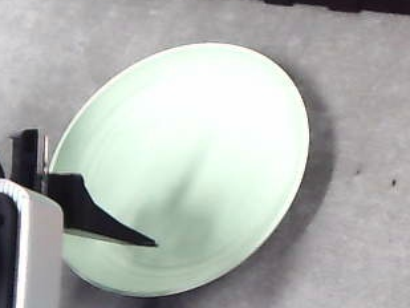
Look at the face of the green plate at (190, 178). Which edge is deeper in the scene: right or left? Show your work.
Normal (right, down, forward): x=-0.37, y=-0.52, z=-0.77
Result: left
